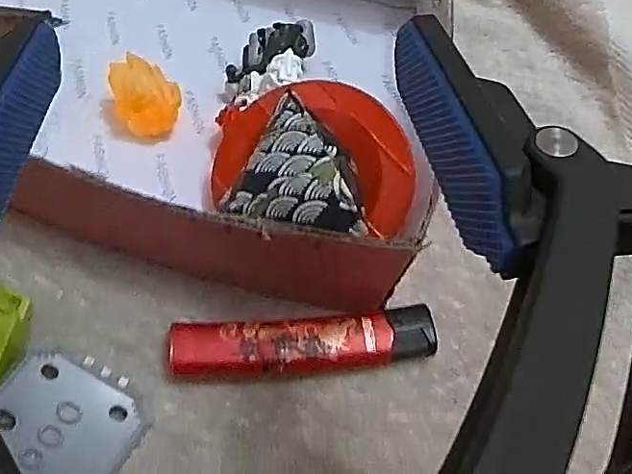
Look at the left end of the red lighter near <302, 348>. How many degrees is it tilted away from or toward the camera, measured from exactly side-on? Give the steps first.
Ends: left <166, 353>; right <436, 327>
Axis, right to left (right, down, forward): [-0.98, 0.08, -0.16]
Result: 8° toward
